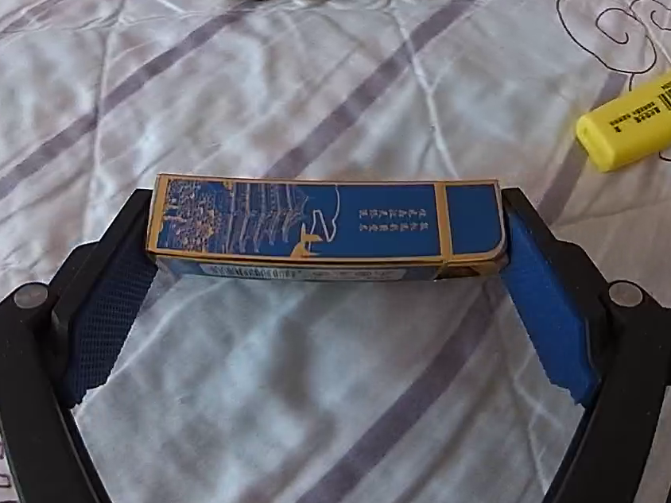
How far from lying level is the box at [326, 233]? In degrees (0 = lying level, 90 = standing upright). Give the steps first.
Ends: left [147, 223]; right [505, 227]
Axis, right to left (right, down, forward): (-1.00, -0.01, -0.06)
Up: (0.03, -0.33, -0.94)
Result: 2 degrees

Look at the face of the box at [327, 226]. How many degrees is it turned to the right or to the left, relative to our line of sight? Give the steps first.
Normal (right, down, forward): (0.06, -0.29, -0.96)
Result: 3 degrees to the right

